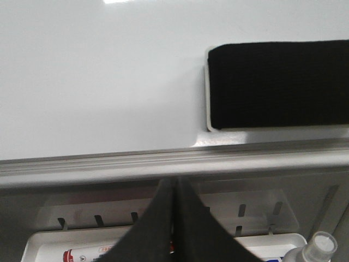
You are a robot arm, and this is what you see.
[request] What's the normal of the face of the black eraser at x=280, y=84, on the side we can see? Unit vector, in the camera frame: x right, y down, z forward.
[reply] x=-0.03, y=-0.03, z=-1.00
